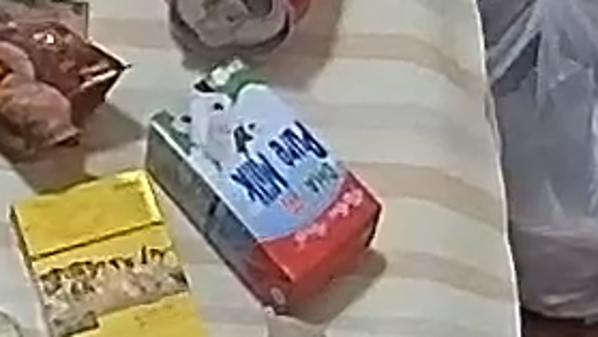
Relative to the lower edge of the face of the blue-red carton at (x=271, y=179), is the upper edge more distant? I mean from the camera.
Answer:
yes
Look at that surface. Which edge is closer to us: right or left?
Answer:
left
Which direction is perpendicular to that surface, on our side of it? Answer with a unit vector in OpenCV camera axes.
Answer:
(0.16, -0.48, -0.86)
